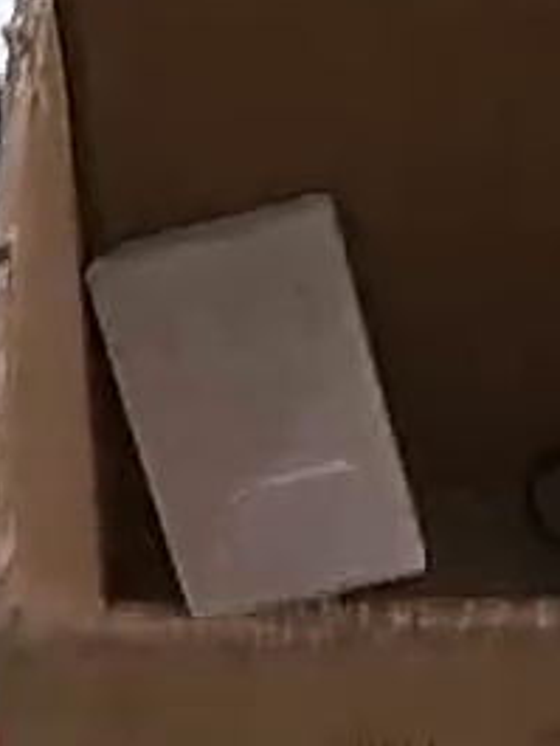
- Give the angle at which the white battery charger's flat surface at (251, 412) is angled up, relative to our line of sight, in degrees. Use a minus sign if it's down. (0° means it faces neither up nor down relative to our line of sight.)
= -15
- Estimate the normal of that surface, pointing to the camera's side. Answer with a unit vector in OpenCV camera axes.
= [0.01, 0.24, -0.97]
